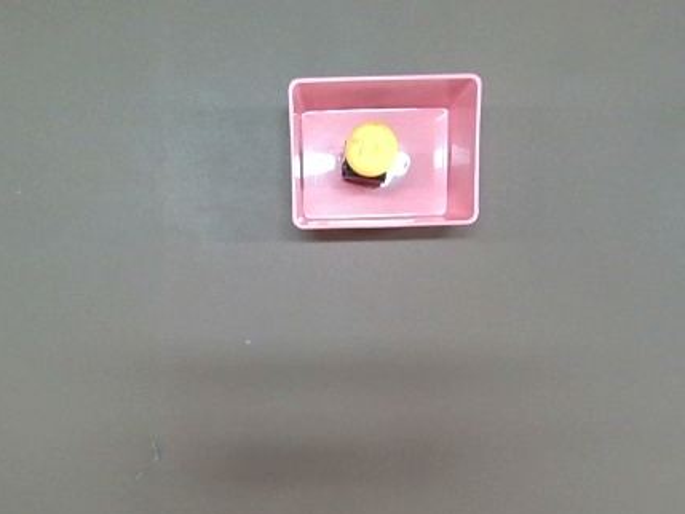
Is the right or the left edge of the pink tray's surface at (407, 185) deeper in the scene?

Right

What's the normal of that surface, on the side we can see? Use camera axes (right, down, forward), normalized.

[0.07, 0.02, -1.00]

